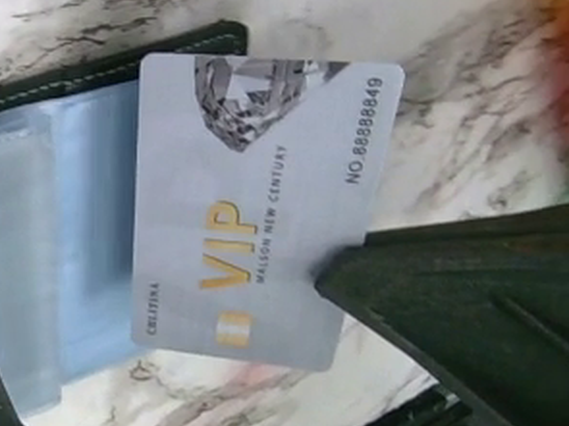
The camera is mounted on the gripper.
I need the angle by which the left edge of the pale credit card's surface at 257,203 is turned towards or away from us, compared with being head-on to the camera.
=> away by 6 degrees
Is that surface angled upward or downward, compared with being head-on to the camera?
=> down
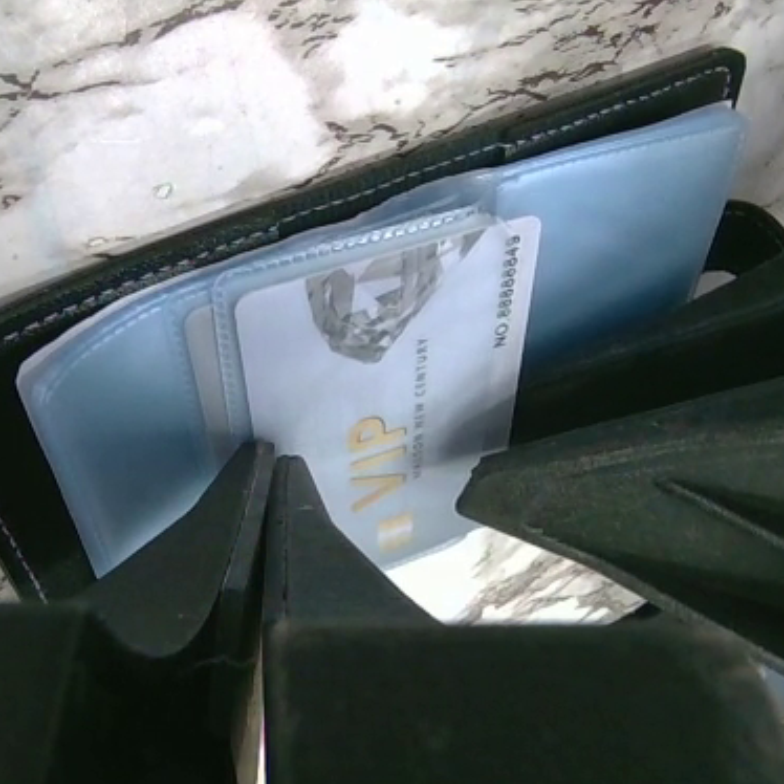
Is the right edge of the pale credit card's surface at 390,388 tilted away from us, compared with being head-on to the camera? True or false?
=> true
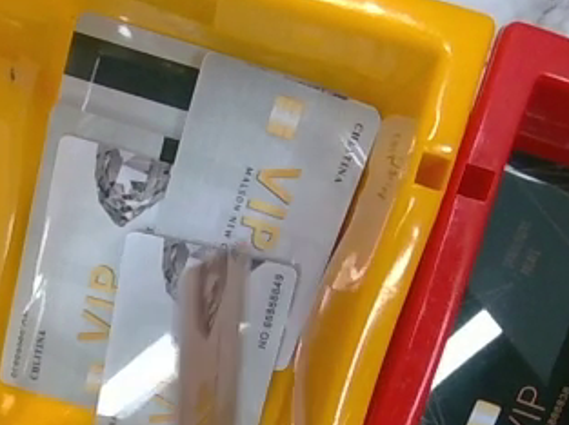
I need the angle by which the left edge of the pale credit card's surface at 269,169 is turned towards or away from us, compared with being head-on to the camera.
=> away by 1 degree
